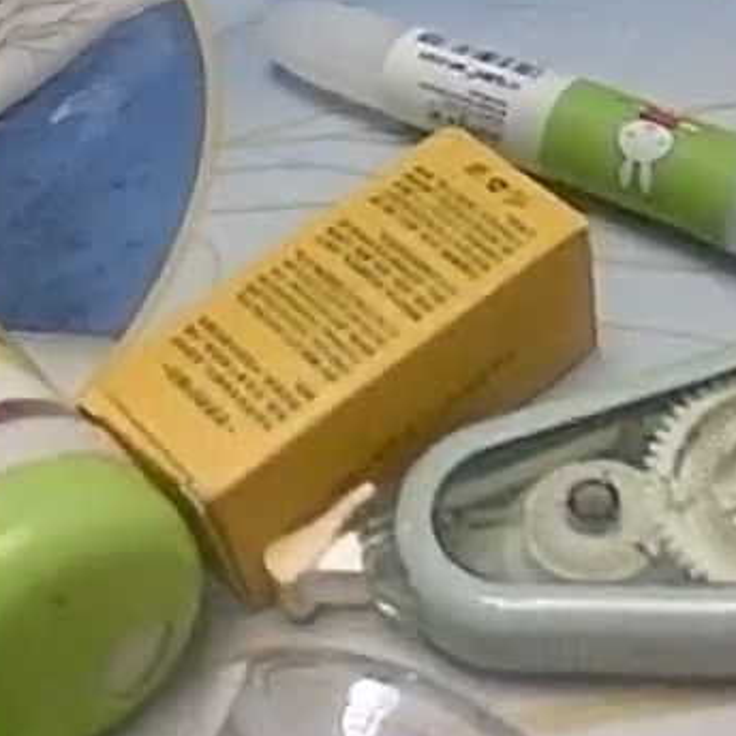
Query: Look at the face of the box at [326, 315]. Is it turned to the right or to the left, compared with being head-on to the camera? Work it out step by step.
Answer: Normal (right, down, forward): (-0.14, -0.61, -0.78)
Result: Left
